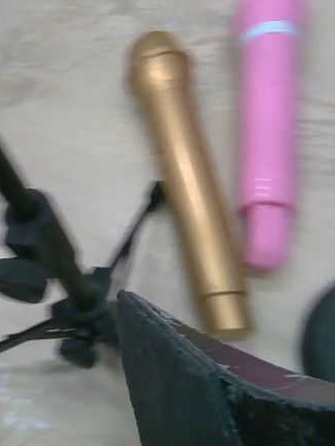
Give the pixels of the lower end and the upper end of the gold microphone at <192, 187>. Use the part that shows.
<233, 339> and <149, 33>
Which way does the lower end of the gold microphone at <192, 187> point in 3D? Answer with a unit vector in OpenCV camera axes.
x=0.20, y=0.87, z=-0.45
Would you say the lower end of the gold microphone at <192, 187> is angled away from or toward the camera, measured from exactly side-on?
Toward.
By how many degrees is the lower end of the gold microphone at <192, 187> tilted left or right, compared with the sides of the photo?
15° right.
